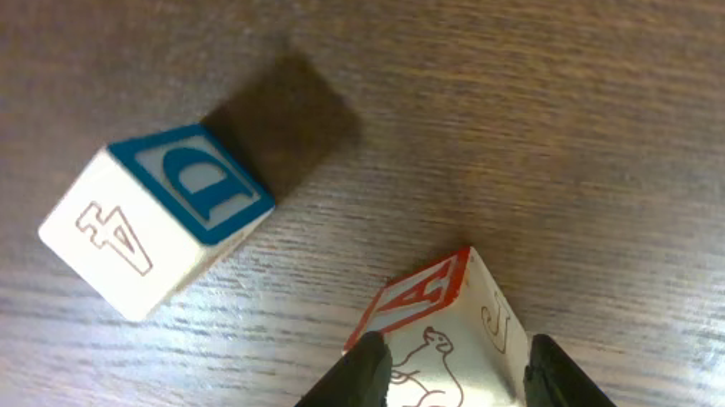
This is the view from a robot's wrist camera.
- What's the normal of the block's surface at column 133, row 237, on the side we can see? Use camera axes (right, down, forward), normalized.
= [-0.31, 0.33, -0.89]
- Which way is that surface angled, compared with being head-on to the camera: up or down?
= Down.
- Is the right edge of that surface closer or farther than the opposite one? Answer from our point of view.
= Closer.
